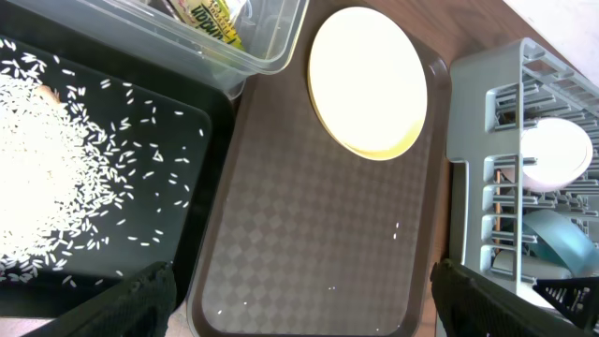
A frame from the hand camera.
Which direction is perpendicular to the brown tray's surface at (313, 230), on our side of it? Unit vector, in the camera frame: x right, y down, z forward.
(0.48, -0.05, -0.88)
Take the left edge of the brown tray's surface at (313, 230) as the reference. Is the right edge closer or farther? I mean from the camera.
Farther
